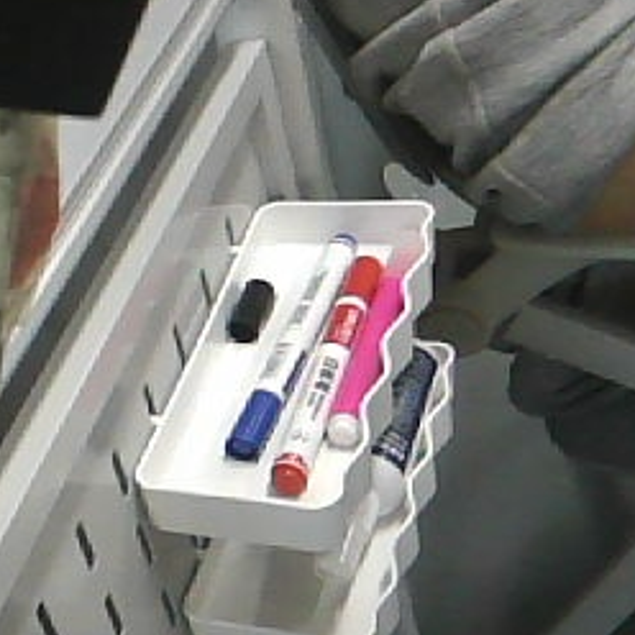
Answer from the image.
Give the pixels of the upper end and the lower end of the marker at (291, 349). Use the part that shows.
(349, 235) and (236, 459)

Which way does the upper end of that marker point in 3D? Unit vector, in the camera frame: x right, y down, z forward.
[0.29, -0.63, 0.72]

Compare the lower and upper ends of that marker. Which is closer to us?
Lower.

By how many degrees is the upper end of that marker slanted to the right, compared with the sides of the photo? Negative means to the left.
27

